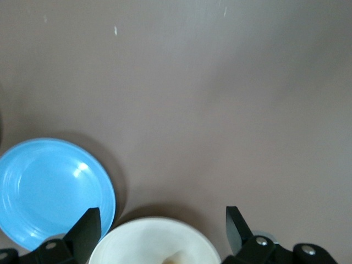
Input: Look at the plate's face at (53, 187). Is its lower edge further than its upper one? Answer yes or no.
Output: Yes
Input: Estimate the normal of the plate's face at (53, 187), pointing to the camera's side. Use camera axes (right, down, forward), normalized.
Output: x=-0.02, y=0.18, z=-0.98
